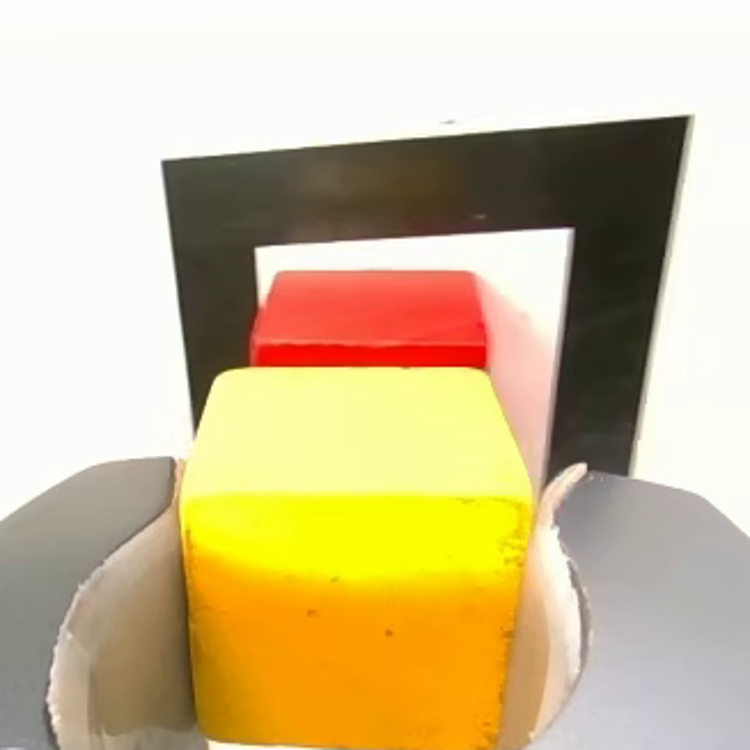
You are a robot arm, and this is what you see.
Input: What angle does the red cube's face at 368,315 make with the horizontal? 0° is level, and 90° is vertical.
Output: 89°
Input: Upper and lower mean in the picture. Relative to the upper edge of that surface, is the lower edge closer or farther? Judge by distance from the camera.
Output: closer
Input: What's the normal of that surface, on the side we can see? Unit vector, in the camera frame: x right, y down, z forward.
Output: [0.03, -0.92, -0.40]
